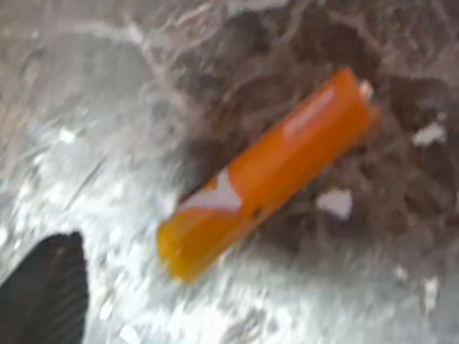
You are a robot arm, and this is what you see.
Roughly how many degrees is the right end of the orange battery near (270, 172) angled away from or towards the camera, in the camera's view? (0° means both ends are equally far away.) towards the camera by 16°
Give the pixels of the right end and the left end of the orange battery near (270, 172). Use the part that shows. (367, 88) and (164, 263)
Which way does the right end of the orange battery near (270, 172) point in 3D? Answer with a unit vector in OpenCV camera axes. [0.76, -0.57, -0.32]
